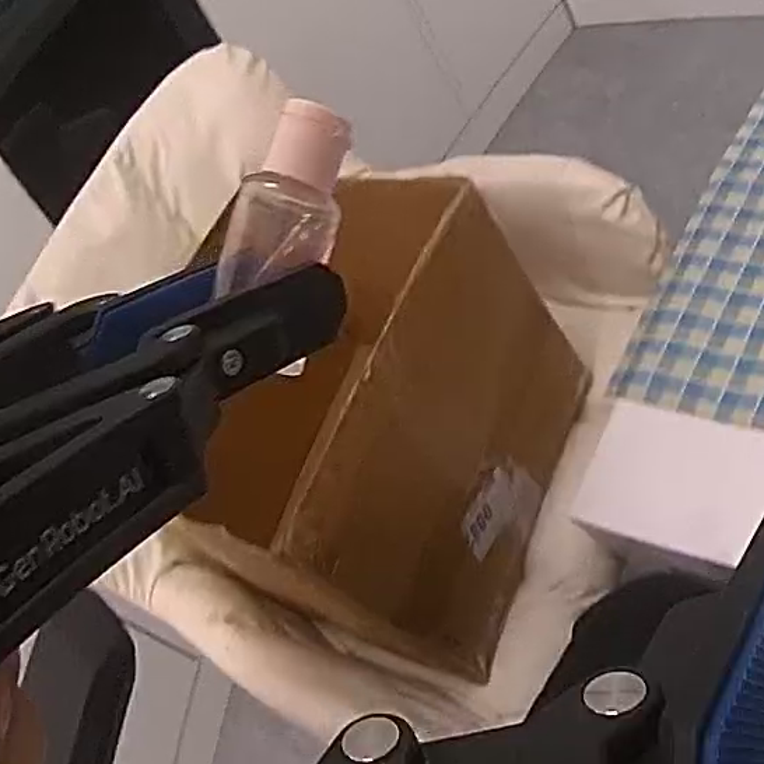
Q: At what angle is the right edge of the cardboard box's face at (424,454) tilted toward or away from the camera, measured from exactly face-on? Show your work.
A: Normal (right, down, forward): x=0.67, y=0.13, z=-0.73
Result: away from the camera by 46°
